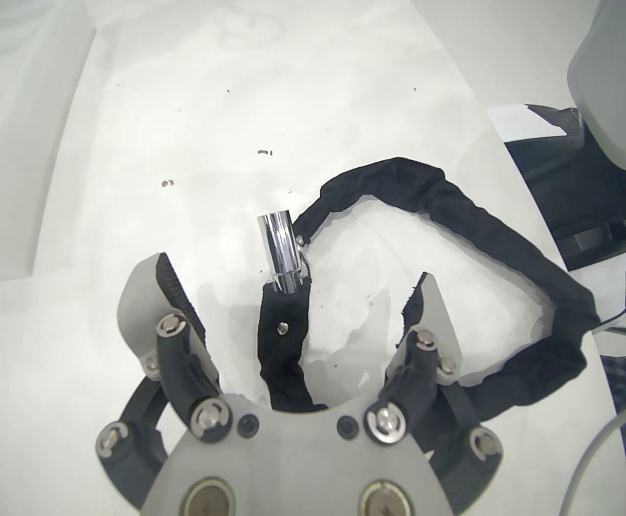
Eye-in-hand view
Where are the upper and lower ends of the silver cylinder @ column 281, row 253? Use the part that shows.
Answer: column 272, row 212 and column 291, row 293
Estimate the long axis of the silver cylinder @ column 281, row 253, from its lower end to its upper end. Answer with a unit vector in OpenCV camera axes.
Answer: (-0.22, -0.97, -0.09)
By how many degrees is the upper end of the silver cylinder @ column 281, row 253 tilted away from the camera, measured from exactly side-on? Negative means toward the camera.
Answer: -3
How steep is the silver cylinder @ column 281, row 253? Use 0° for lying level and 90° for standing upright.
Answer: 20 degrees
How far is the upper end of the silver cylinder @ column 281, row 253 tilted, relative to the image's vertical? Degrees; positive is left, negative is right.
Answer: 13
